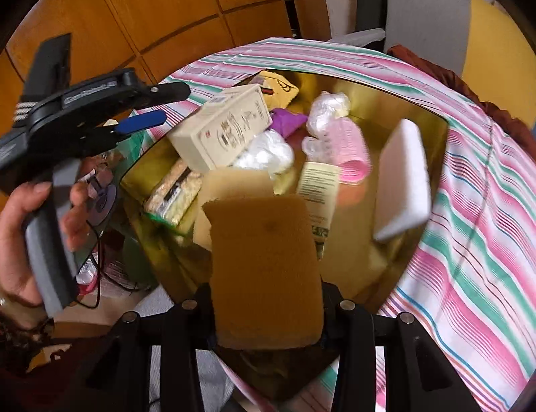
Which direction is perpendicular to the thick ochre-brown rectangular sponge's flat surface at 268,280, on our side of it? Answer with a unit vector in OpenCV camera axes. [-0.03, -0.46, -0.89]
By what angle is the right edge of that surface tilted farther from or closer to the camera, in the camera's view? 2 deg closer to the camera
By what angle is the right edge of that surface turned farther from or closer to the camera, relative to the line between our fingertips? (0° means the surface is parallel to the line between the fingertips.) 2 deg closer to the camera
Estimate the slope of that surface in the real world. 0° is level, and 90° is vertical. 14 deg
